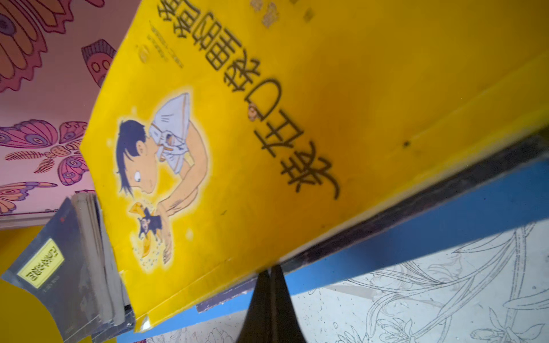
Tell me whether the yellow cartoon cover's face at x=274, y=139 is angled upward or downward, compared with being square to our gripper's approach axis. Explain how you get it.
Normal (right, down, forward): [-0.48, 0.06, -0.88]
Fingers: [-0.03, -0.47, 0.88]
Result: upward

